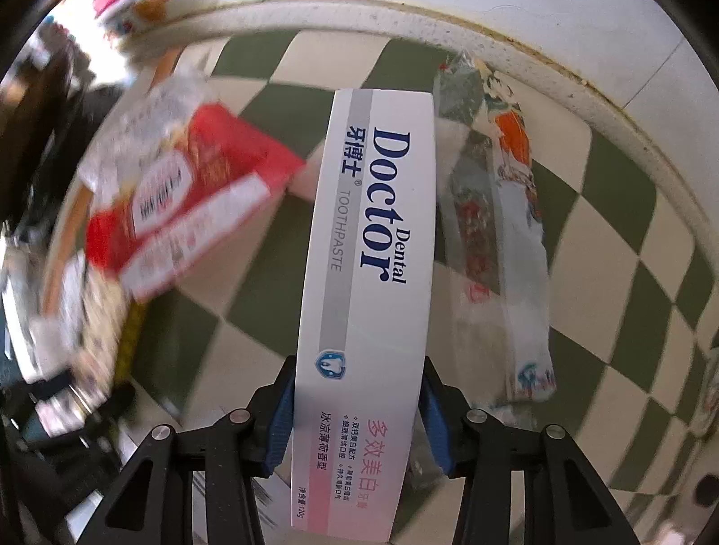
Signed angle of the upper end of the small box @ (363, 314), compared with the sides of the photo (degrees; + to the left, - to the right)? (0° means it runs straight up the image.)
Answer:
-5
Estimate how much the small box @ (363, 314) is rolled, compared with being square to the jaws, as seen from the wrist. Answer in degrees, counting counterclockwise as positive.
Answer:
-5
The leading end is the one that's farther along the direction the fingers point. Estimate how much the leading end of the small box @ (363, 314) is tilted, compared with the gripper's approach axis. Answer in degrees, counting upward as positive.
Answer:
72
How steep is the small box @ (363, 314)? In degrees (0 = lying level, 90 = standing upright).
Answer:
2 degrees
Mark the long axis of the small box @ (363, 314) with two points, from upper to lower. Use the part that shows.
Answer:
(380, 87) and (342, 538)
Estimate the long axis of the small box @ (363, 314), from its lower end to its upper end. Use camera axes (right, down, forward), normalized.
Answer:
(0.08, -0.99, 0.14)
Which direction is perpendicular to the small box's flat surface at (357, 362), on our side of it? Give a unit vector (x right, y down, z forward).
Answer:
(-0.02, -0.16, -0.99)
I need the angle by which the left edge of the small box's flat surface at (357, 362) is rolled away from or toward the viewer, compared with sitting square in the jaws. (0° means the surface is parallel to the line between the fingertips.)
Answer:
away from the viewer by 1 degree
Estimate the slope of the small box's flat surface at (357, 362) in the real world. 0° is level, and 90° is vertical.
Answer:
2 degrees
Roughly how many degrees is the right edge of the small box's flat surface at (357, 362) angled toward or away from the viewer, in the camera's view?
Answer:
toward the viewer by 1 degree
